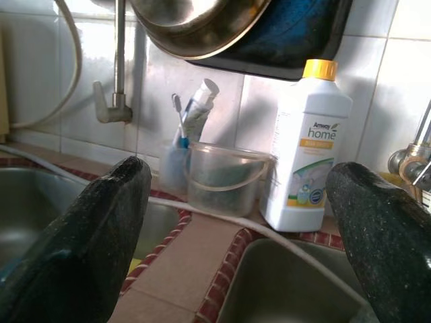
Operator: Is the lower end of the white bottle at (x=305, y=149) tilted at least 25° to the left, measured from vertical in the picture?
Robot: No.
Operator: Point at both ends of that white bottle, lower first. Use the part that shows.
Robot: (x=284, y=232) and (x=326, y=60)
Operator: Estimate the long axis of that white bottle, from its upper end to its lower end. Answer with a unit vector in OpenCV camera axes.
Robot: (-0.16, 0.96, 0.23)
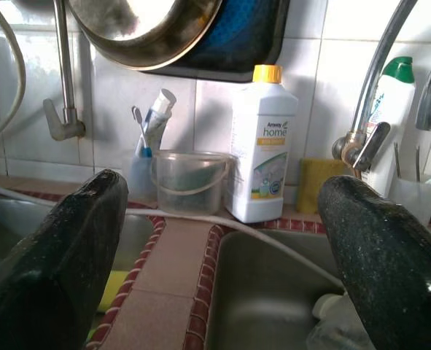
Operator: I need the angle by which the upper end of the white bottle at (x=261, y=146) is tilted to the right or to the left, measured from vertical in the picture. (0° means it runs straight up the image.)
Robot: 6° to the right.
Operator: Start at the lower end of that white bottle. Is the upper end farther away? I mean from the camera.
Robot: No.
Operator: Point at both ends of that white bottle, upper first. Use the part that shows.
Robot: (x=270, y=65) and (x=252, y=223)
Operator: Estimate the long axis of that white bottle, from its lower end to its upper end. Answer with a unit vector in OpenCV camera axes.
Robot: (0.07, -0.96, -0.25)
